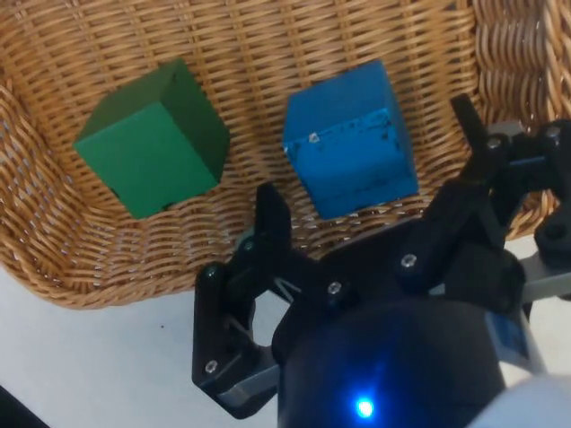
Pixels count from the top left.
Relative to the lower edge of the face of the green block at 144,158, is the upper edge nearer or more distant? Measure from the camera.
Nearer.
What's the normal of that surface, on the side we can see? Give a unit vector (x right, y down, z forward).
(-0.03, 0.58, -0.82)
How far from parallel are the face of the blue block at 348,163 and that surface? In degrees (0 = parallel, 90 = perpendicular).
5 degrees.
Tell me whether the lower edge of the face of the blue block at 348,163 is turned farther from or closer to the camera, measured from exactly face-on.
Farther from the camera.
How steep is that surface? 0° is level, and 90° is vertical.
3 degrees.
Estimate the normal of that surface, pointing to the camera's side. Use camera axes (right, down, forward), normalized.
(-0.09, 0.63, -0.77)
